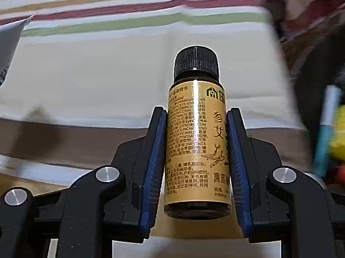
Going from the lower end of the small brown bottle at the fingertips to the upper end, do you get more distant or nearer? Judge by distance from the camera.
More distant

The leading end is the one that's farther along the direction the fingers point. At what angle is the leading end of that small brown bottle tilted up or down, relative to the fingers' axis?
31° up

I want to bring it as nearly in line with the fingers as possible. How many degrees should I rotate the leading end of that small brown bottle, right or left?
Turn it 1° right

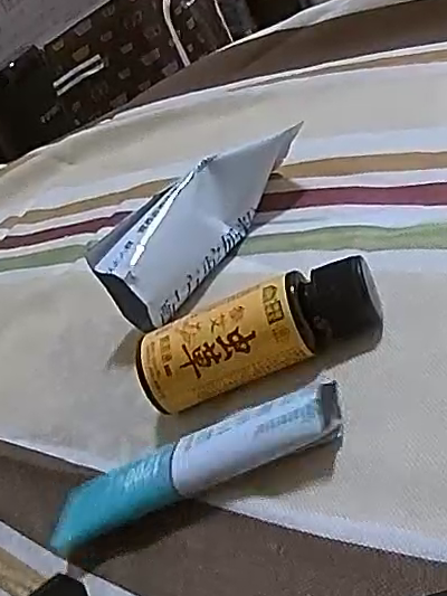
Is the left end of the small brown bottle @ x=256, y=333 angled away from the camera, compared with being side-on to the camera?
Yes

